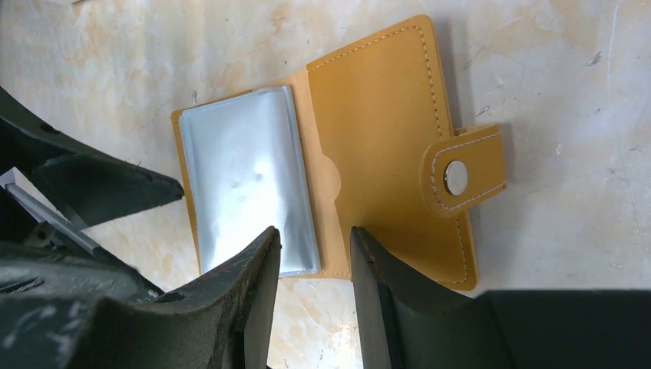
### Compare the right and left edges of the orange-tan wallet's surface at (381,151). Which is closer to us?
the right edge

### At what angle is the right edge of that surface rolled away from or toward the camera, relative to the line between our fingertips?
40° toward the camera

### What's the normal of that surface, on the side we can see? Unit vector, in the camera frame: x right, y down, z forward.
x=-0.63, y=0.19, z=-0.75

